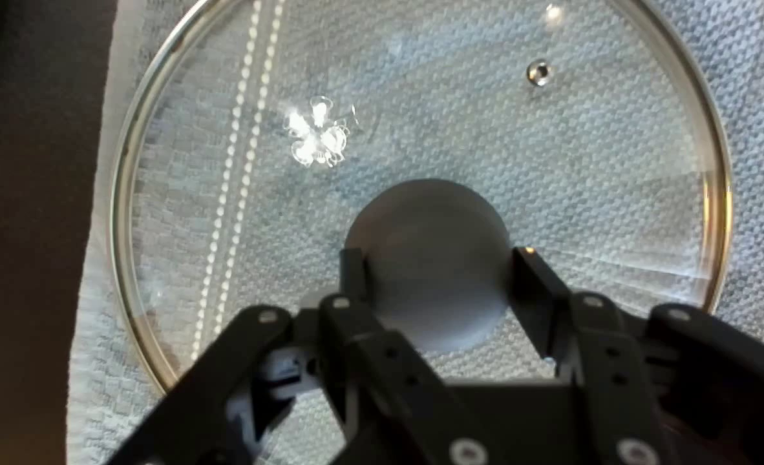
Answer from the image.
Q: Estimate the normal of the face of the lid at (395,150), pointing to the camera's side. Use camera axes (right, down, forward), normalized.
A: [0.04, 0.17, -0.98]
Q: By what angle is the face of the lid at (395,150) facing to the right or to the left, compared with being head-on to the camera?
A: right by 4 degrees
